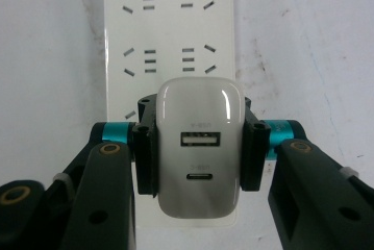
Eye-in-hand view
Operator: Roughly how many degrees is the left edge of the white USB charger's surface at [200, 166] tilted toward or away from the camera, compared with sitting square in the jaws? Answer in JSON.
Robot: {"direction": "away", "degrees": 4}
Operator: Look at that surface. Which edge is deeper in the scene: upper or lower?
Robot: Lower.
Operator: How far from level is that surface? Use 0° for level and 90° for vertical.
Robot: 6°.
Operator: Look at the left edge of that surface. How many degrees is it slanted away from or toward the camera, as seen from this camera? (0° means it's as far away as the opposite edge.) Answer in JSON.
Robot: {"direction": "toward", "degrees": 3}
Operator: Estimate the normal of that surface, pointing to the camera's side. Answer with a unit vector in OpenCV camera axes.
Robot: (-0.01, 0.13, -0.99)
